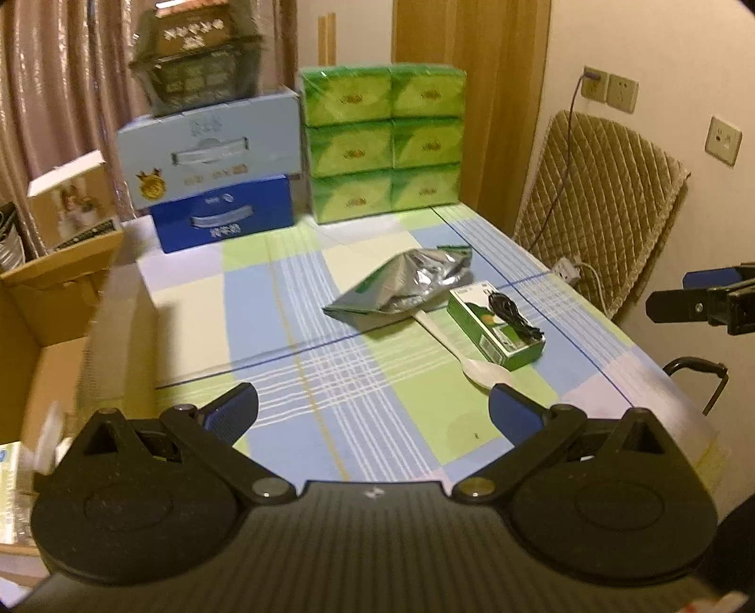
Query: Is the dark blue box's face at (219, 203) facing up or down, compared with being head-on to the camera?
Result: down
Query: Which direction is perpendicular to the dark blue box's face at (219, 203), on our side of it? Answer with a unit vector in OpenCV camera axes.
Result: [0.37, 0.60, -0.71]
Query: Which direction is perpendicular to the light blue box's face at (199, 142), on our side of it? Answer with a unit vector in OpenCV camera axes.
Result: [0.38, 0.63, -0.68]
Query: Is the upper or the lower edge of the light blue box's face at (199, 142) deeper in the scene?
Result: the lower edge
